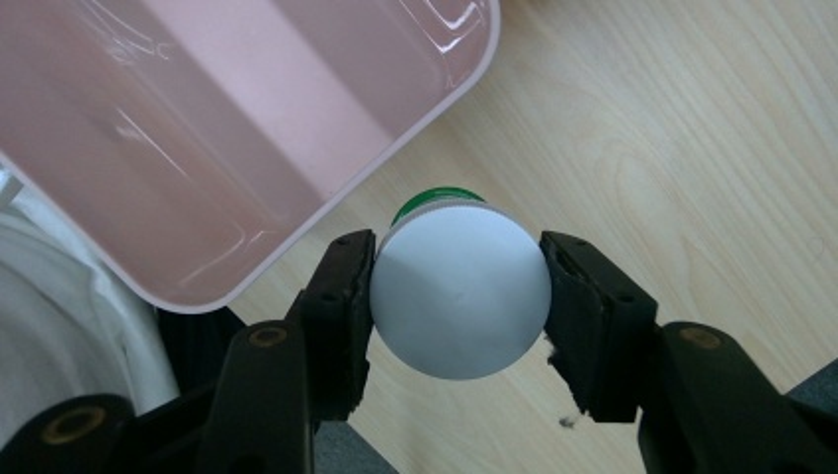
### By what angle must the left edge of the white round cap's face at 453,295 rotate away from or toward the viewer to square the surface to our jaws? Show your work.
Normal (right, down, forward): (0.02, 0.18, -0.98)
Line between the fingertips: (1.00, 0.01, 0.01)
Result: Turn it 1° away from the viewer.

